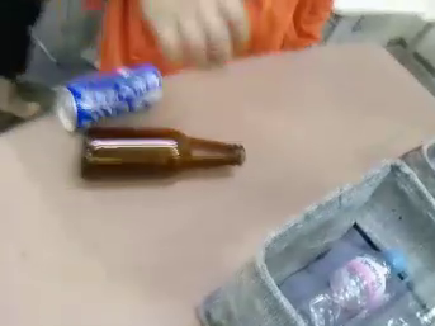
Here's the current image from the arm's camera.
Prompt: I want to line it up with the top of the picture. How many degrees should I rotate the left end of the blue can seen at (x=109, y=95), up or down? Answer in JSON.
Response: {"turn": "up", "degrees": 13}

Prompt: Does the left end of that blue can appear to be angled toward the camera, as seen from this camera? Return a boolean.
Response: True

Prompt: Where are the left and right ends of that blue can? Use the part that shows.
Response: (x=56, y=109) and (x=162, y=85)

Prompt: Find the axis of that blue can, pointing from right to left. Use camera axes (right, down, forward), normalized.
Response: [-0.74, 0.21, -0.64]

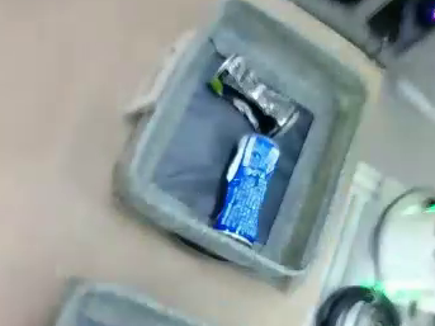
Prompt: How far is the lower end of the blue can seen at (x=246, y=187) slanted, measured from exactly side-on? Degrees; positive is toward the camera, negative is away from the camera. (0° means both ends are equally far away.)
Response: 21

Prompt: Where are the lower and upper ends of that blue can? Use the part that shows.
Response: (x=231, y=239) and (x=261, y=135)

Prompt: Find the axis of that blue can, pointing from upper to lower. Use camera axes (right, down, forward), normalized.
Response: [-0.28, 0.88, -0.38]

